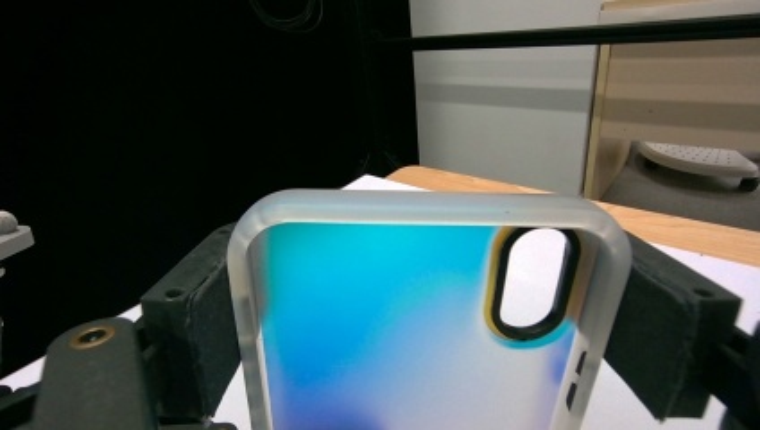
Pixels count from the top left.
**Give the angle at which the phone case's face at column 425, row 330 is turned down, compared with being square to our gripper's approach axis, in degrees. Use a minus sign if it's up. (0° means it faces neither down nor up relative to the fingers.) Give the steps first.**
Normal (right, down, forward): (0.06, 0.35, -0.93)
Fingers: (-0.01, -0.31, 0.95)
Result: 2

